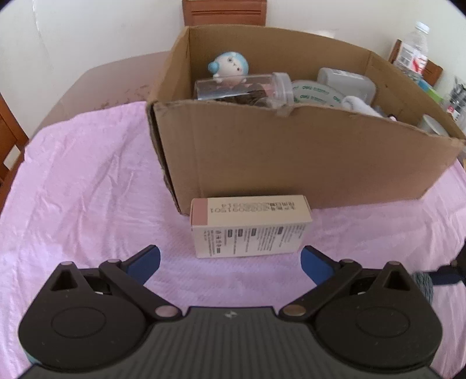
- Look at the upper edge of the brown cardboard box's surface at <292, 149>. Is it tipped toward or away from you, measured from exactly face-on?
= Toward me
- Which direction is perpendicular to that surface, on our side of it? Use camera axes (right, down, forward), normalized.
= (0.06, 0.82, -0.56)
